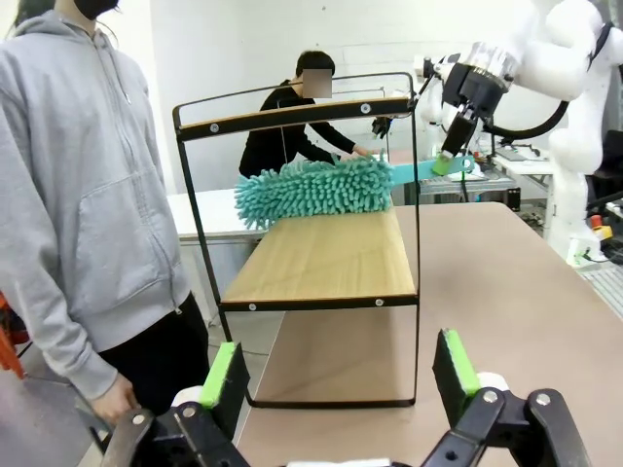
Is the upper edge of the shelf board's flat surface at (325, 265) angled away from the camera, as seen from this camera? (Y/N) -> Y
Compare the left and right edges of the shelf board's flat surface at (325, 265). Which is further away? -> Left.
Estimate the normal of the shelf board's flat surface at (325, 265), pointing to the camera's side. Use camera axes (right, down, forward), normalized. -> [-0.13, -0.92, -0.36]
